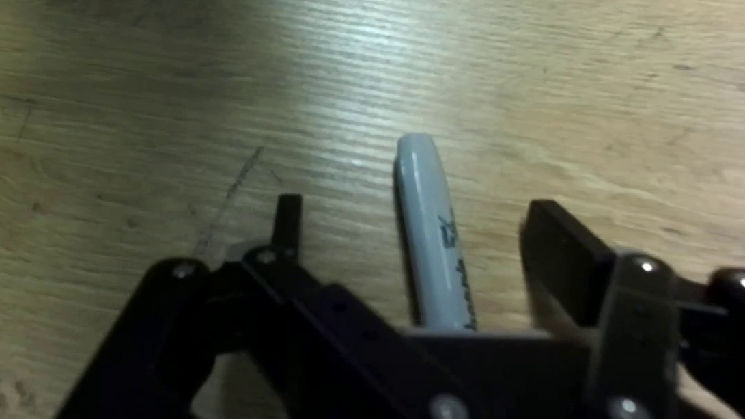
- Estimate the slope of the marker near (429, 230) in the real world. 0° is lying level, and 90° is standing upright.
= 6°
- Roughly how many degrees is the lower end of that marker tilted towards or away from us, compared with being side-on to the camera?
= 14° towards
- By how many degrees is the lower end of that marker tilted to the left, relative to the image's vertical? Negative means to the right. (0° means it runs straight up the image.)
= -11
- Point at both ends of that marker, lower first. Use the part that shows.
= (449, 332) and (411, 133)
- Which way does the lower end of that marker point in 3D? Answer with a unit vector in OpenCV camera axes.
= [0.14, 0.95, -0.29]
